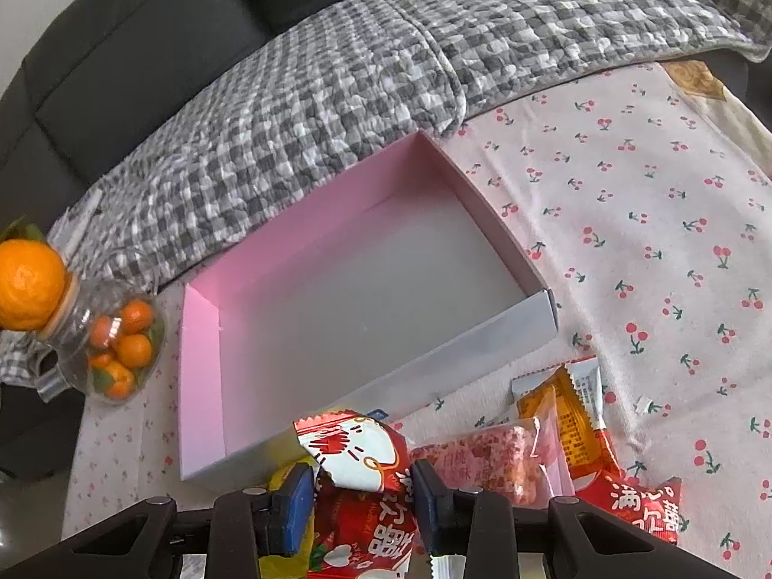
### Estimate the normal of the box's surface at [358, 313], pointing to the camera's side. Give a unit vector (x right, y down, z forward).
(-0.44, -0.54, -0.72)

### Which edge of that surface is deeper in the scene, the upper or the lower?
upper

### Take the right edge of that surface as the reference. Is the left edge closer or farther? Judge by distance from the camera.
farther

